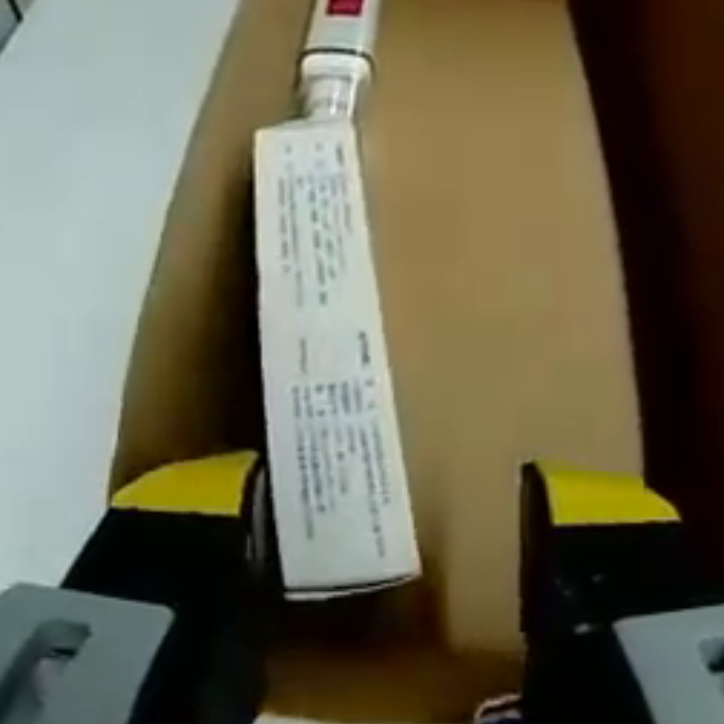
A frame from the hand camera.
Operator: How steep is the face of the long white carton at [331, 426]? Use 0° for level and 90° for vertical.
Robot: 2 deg
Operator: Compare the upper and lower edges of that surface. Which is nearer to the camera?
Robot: The lower edge
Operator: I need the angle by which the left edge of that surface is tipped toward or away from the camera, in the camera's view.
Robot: Away from the camera by 3 deg
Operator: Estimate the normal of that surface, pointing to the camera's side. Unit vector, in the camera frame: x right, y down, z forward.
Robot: (-0.01, -0.36, -0.93)
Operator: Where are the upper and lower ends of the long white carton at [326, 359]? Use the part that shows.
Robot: [306, 121] and [354, 593]
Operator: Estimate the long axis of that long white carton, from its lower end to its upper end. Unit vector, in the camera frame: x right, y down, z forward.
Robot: (-0.11, -0.93, 0.35)
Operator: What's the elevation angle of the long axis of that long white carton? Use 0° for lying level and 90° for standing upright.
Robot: 1 deg
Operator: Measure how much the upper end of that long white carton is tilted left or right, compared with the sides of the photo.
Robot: Left by 6 deg
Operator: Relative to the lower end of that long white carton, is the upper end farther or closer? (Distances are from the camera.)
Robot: Farther
